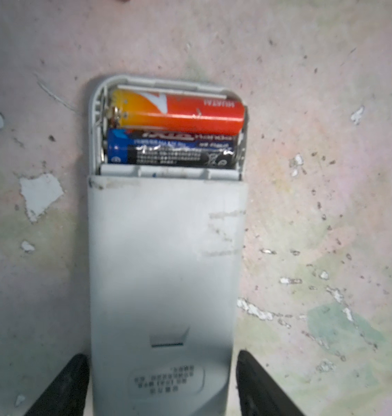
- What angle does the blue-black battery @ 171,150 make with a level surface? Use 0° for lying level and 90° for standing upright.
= 0°.
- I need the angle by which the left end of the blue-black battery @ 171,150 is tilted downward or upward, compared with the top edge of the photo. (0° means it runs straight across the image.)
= Up by 2°.
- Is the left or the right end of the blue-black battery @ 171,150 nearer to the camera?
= Left.
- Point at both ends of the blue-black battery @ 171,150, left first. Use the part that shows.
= 106,147 and 237,152
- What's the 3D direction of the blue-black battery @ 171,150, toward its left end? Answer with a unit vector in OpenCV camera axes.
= [-0.95, 0.00, -0.30]
